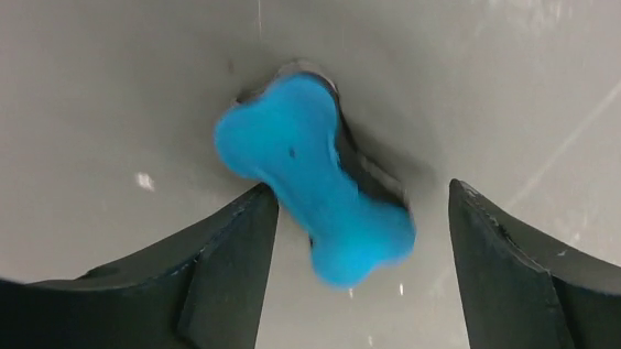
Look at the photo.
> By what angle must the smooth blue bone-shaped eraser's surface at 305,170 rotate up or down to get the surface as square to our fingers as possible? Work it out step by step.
Normal (right, down, forward): (0.00, 0.38, -0.92)
Fingers: (0.08, -0.82, 0.57)
Result: Turn it 32° down.
